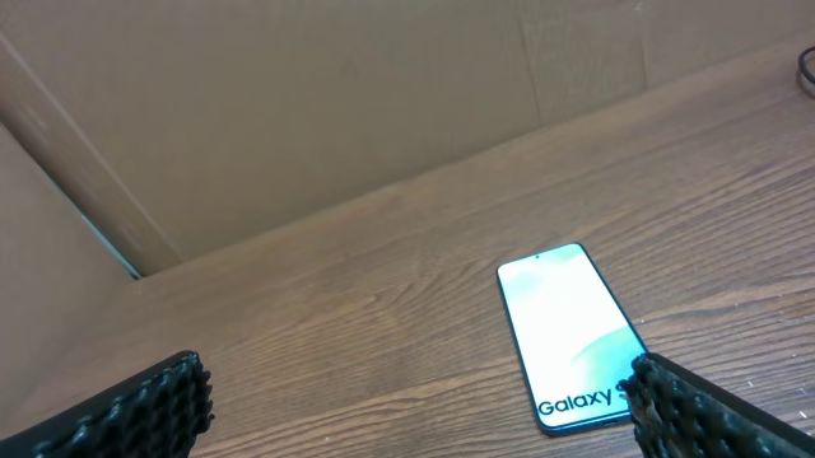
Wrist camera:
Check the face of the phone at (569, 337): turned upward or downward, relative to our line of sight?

Up

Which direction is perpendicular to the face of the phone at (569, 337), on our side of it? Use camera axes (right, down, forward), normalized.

x=-0.37, y=-0.79, z=-0.48

